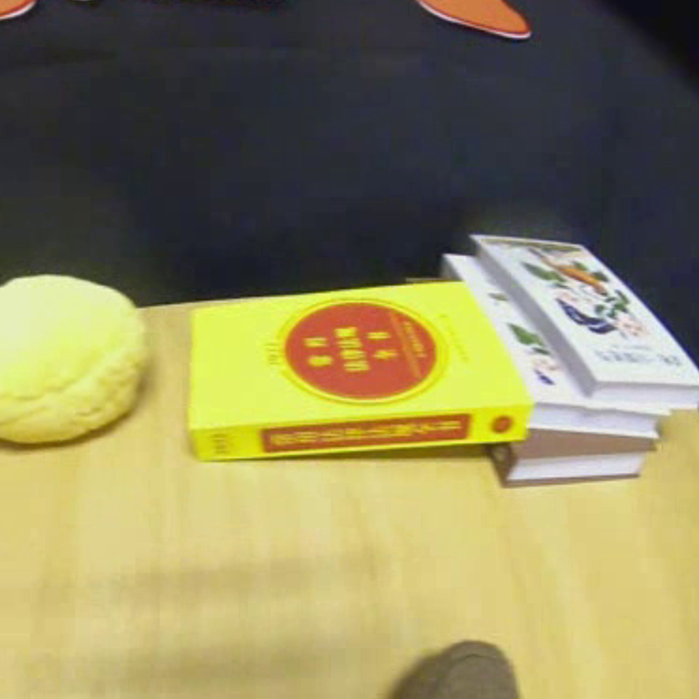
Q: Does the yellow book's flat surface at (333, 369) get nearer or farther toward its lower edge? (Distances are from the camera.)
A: Nearer
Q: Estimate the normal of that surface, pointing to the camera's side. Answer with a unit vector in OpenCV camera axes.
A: (-0.05, -0.77, -0.64)
